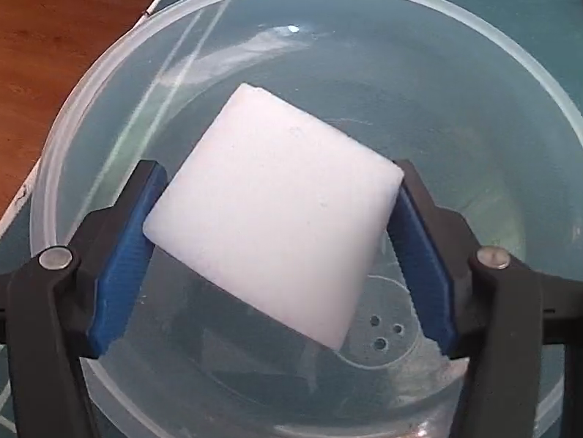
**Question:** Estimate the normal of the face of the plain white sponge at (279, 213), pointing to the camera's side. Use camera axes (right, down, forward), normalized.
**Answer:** (0.15, -0.21, -0.97)

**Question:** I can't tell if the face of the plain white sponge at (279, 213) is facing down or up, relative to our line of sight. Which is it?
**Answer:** up

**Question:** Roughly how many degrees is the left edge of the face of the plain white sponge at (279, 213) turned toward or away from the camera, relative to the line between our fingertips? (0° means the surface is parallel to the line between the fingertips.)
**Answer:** 6 deg toward the camera

